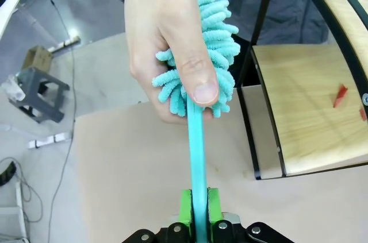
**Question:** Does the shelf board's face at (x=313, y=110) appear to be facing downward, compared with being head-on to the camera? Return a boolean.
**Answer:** false

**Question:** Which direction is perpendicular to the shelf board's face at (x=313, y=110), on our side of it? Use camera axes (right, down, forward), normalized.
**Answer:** x=-0.10, y=-0.29, z=-0.95

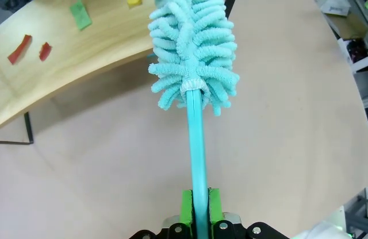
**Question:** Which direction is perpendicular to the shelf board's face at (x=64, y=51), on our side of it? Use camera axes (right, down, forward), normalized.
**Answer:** x=0.03, y=-0.14, z=-0.99

